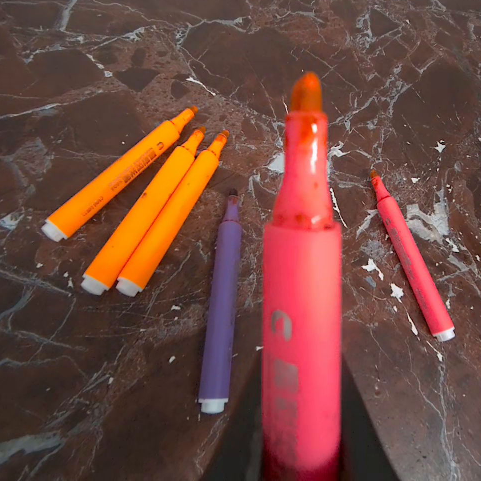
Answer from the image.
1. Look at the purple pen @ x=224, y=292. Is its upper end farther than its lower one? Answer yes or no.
yes
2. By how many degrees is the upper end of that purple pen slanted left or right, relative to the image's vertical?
right by 6 degrees
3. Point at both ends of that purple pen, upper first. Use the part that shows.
x=234, y=190 and x=211, y=413
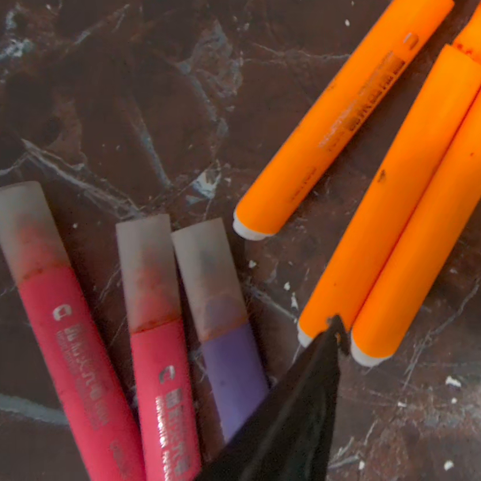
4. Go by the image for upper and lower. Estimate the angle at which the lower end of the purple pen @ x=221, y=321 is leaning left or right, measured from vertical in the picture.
right by 14 degrees
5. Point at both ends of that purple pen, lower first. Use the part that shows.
x=249, y=428 and x=196, y=224
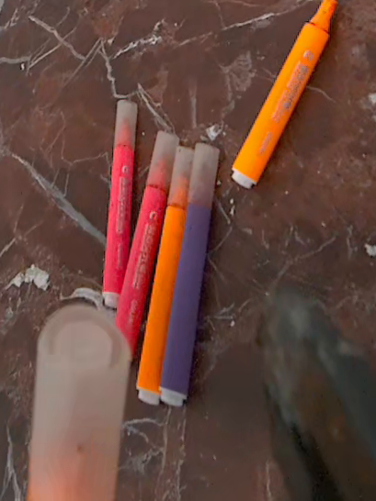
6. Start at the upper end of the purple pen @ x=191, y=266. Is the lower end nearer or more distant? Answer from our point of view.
nearer
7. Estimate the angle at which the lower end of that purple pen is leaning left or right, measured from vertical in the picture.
left by 8 degrees
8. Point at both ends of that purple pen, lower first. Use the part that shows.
x=172, y=406 and x=208, y=144
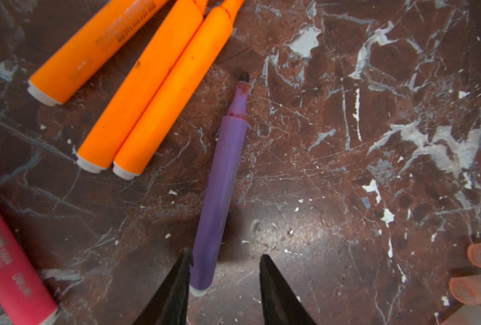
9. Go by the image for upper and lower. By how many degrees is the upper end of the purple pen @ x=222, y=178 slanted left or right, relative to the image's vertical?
right by 13 degrees
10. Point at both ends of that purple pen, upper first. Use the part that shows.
x=246, y=72 and x=196, y=295
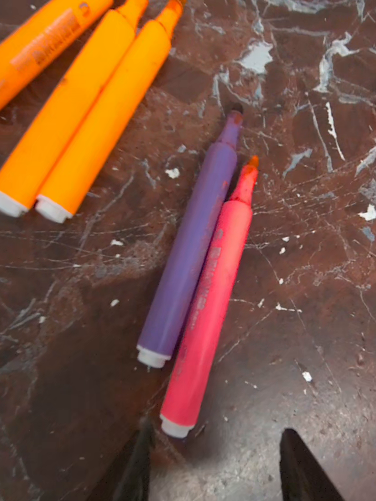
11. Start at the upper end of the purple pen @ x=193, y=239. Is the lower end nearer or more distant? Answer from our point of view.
nearer
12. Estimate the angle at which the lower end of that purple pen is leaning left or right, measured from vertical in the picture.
left by 19 degrees
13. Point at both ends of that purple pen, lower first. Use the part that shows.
x=149, y=366 and x=239, y=105
